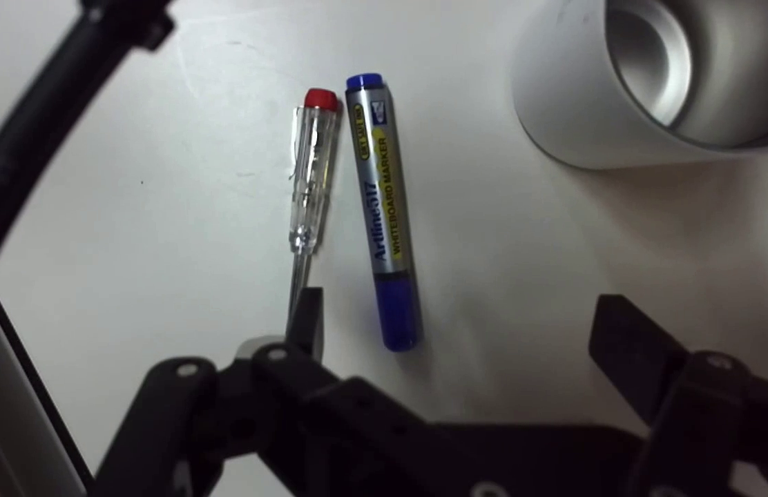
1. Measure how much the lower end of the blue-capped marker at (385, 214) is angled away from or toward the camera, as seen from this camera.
7° away
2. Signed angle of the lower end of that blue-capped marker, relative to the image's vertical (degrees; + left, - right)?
-7
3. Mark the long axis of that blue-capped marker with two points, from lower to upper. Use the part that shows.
(401, 351) and (367, 73)
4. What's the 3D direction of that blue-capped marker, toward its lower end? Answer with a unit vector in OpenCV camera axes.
[0.12, 0.98, 0.18]
